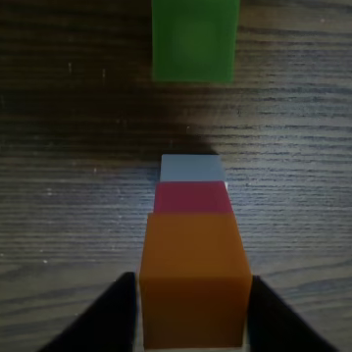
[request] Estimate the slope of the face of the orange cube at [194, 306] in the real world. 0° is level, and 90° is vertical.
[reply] 8 deg.
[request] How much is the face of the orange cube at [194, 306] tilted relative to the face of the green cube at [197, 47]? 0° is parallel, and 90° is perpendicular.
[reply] 7 deg.
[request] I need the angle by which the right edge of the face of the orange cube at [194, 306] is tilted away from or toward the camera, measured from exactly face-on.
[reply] 3 deg away.
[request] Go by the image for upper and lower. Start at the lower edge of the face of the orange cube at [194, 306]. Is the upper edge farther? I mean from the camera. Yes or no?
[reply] No.
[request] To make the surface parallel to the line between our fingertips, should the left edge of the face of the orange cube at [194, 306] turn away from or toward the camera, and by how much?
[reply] Turn it 5 deg away from the camera.
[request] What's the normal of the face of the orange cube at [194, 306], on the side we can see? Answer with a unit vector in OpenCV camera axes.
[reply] x=-0.01, y=0.31, z=-0.95
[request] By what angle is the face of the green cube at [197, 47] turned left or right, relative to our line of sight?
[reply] 5 deg right.
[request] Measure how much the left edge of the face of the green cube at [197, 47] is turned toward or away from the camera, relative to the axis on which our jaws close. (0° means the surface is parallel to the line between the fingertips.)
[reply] 7 deg toward.
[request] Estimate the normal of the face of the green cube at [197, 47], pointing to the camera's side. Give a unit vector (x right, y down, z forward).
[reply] x=0.03, y=0.43, z=-0.90
